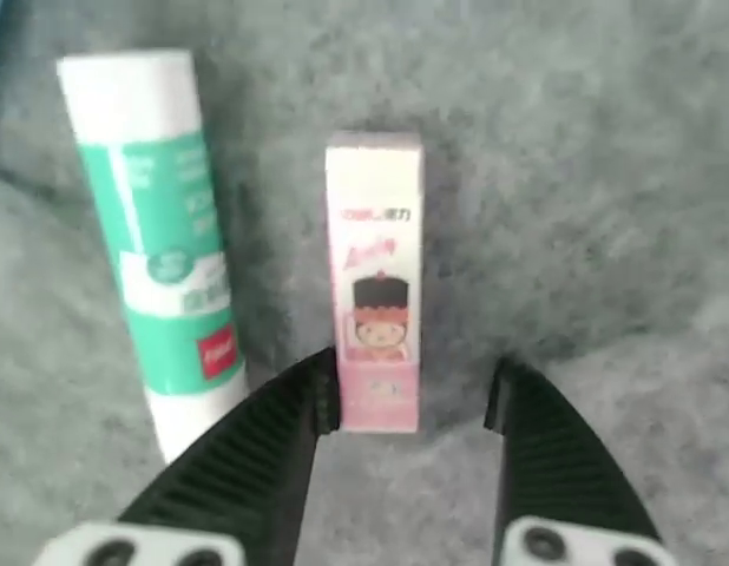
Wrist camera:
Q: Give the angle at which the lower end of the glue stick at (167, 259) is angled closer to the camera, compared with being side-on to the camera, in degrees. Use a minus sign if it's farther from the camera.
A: -20
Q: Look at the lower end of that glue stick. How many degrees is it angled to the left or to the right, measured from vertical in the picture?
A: right by 14 deg
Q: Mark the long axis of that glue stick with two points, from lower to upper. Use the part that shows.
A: (214, 447) and (115, 52)
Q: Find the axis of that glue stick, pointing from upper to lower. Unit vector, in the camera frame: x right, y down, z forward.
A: [0.09, 0.91, 0.40]
